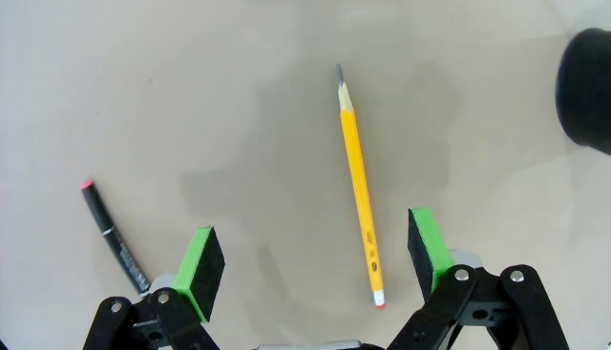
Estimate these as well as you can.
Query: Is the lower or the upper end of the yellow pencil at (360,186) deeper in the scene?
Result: lower
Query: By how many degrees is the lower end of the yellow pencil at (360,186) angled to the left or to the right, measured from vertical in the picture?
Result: 10 degrees right
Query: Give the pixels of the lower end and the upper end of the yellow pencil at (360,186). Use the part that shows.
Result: (380,308) and (336,64)
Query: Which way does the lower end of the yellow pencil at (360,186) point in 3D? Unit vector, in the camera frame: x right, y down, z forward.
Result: x=0.21, y=0.91, z=0.35
